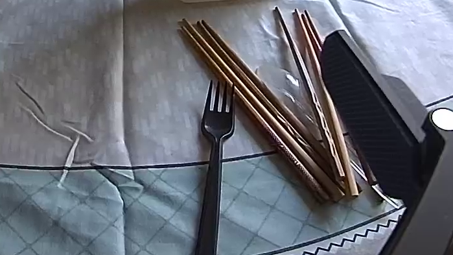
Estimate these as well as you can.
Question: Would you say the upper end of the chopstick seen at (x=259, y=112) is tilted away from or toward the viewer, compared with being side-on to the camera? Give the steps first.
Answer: Ends: upper (x=183, y=19); lower (x=337, y=201)
Axis, lower to upper (right, down, forward): [-0.53, -0.73, 0.43]
Result: away

